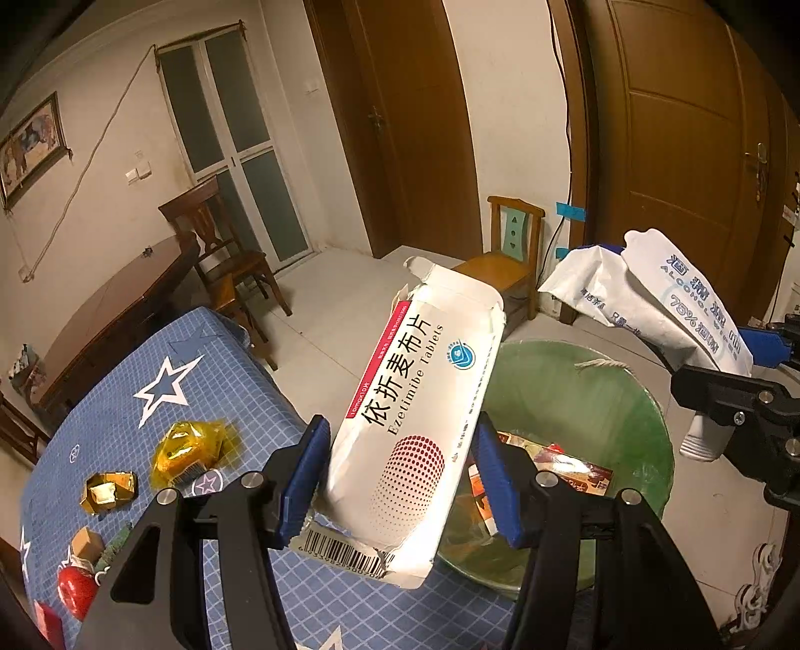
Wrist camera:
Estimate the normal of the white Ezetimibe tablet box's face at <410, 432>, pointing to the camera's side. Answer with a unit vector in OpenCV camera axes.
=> [0.22, -0.50, -0.84]
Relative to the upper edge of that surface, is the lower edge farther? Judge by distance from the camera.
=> No.
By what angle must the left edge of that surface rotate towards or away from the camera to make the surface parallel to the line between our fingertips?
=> Turn it 12° away from the camera.
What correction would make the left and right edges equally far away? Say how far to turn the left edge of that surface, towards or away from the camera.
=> Turn it 15° away from the camera.
